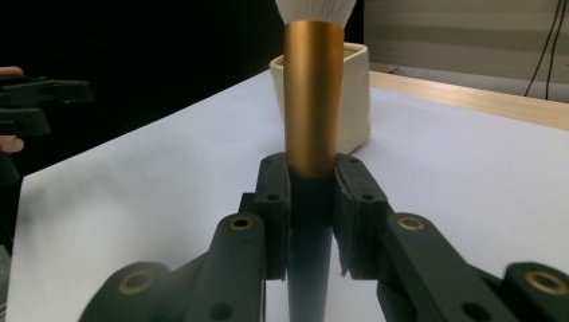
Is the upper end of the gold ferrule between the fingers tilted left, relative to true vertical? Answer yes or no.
No.

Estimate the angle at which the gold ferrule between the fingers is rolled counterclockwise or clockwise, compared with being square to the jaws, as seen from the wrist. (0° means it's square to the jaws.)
Counterclockwise by 2 degrees.

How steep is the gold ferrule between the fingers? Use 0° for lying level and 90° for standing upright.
67 degrees.

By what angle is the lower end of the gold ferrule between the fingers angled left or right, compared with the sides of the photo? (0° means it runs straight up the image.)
0 degrees.

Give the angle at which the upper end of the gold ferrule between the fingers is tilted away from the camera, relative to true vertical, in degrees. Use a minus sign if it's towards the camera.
21

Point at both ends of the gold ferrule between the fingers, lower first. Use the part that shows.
<312, 176> and <313, 21>

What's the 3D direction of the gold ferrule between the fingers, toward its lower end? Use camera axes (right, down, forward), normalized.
x=0.02, y=0.97, z=0.25

